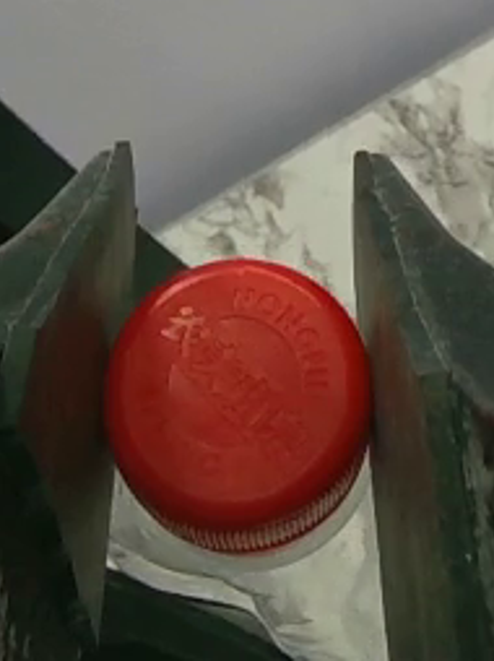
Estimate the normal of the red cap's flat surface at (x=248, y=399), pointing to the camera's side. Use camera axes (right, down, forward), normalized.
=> (-0.05, -0.22, -0.97)
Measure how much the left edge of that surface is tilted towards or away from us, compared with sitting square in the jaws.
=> 0°
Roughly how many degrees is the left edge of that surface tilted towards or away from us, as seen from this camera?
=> Away from us by 3°
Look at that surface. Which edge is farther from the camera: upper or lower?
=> The upper edge
